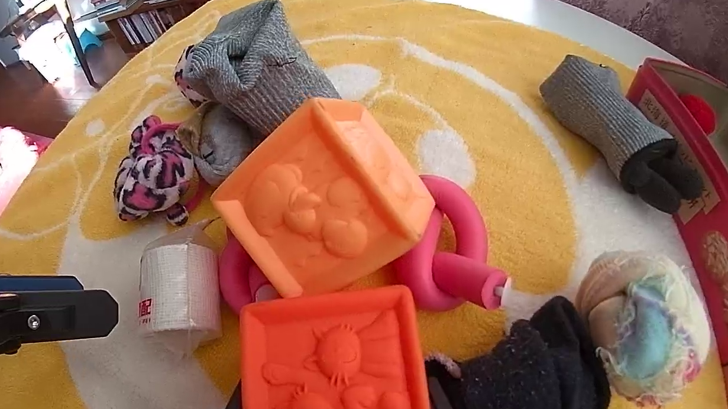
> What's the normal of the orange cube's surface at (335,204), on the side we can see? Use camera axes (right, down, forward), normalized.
x=-0.27, y=0.17, z=-0.95
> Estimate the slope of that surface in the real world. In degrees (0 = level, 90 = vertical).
47 degrees.
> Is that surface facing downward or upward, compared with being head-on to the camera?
Down.
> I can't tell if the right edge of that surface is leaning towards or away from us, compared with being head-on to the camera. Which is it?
Towards.
